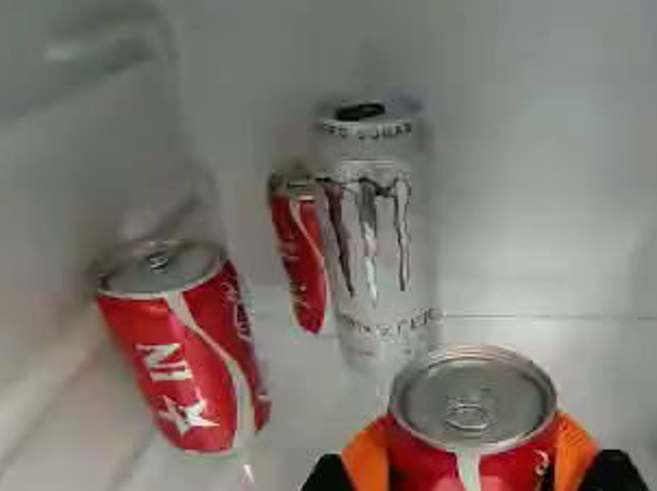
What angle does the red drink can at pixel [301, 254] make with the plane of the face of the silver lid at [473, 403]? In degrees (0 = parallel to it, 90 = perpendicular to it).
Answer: 80 deg
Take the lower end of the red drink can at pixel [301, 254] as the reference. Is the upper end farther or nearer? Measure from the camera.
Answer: nearer
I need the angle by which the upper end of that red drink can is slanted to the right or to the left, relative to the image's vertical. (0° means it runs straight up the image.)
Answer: 10 deg left
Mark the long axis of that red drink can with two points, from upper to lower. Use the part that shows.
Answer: [285, 167] and [316, 336]
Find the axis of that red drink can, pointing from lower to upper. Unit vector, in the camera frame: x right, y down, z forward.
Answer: x=-0.10, y=-0.86, z=-0.51
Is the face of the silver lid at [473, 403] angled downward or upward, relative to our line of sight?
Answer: up
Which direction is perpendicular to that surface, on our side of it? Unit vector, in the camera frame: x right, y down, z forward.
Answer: x=-0.09, y=-0.93, z=-0.36
